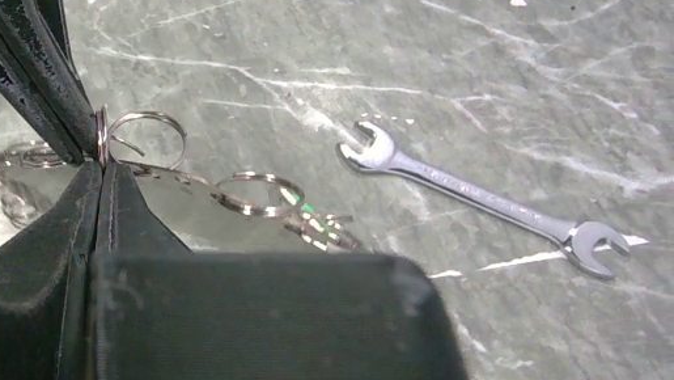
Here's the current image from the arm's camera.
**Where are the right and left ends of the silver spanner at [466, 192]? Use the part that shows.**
[624, 260] and [341, 138]

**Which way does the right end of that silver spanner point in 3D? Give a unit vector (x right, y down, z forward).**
[0.90, 0.42, 0.10]

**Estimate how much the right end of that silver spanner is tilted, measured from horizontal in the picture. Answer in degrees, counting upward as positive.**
-23

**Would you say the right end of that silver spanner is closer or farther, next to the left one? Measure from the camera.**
farther

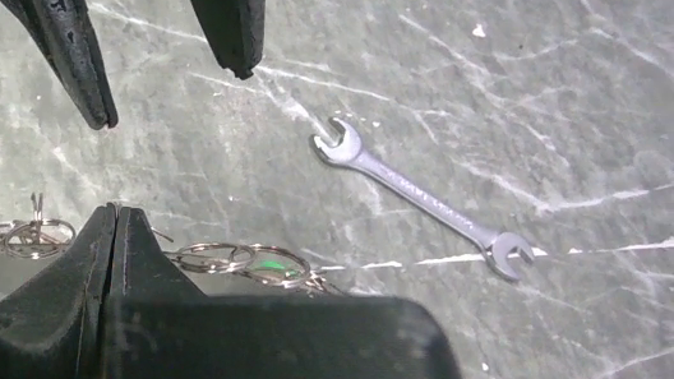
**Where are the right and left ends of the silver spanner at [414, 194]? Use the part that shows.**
[529, 267] and [317, 131]

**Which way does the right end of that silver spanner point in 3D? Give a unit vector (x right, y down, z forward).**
[0.80, 0.54, 0.25]

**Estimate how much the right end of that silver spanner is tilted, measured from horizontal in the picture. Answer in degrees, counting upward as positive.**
-33

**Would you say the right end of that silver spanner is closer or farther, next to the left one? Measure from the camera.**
farther

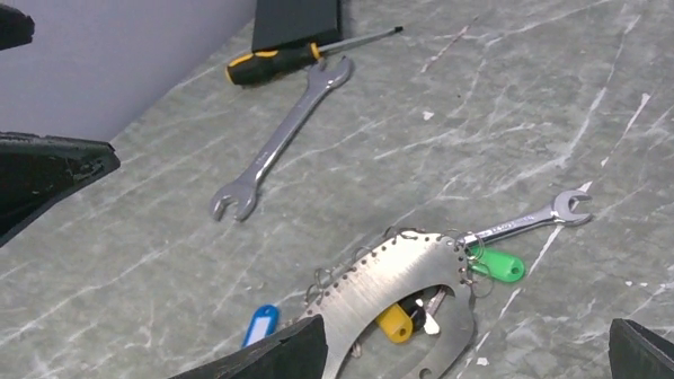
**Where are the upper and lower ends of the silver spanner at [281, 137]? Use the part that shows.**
[342, 52] and [220, 222]

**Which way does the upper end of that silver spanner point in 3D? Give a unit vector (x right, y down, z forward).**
[0.48, -0.78, 0.41]

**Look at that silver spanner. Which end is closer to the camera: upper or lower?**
lower

